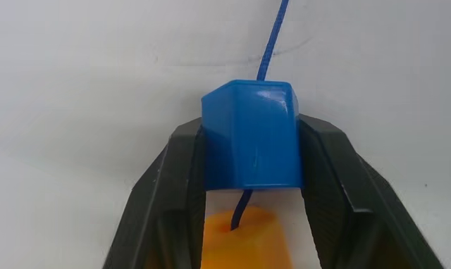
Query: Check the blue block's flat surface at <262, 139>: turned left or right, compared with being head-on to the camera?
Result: right
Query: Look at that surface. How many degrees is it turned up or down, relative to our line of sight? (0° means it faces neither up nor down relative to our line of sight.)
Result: up by 4 deg
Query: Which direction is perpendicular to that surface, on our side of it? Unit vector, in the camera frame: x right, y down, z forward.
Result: x=0.10, y=-0.08, z=-0.99
